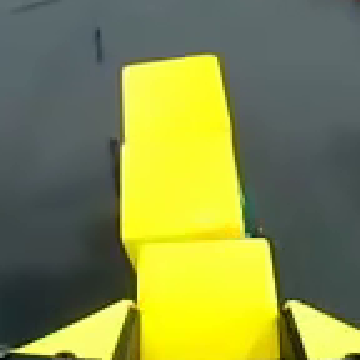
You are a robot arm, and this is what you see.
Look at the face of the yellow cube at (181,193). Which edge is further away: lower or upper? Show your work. Normal (right, down, forward): x=-0.10, y=-0.56, z=-0.82
Result: the upper edge
